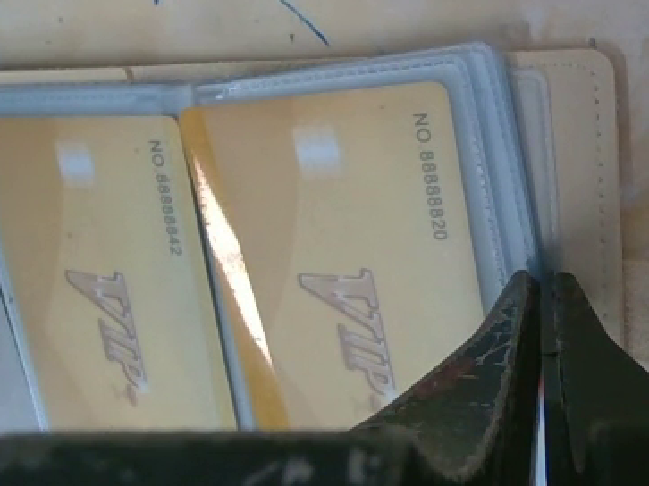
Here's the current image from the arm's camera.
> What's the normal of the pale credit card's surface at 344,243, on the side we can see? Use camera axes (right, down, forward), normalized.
x=-0.44, y=0.34, z=-0.83
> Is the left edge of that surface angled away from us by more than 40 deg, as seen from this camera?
no
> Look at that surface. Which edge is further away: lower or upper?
lower
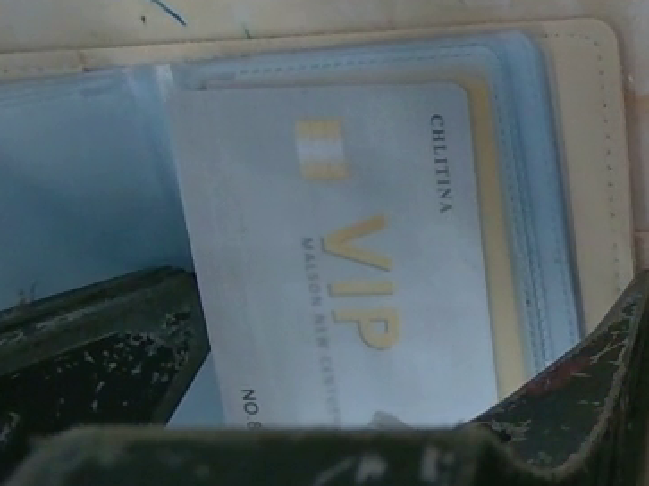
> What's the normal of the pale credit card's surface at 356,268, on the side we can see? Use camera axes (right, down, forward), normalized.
x=-0.35, y=0.29, z=-0.89
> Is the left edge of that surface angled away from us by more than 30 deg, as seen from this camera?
no
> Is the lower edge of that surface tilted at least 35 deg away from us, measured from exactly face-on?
no
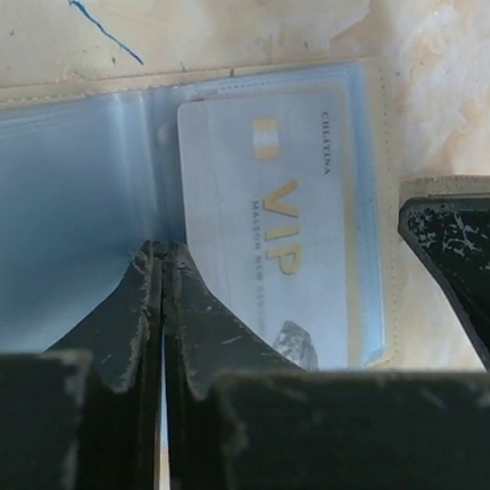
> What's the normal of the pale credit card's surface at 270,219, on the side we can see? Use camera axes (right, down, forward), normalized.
x=0.58, y=0.16, z=-0.80
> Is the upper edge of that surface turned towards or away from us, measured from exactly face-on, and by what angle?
9 deg towards
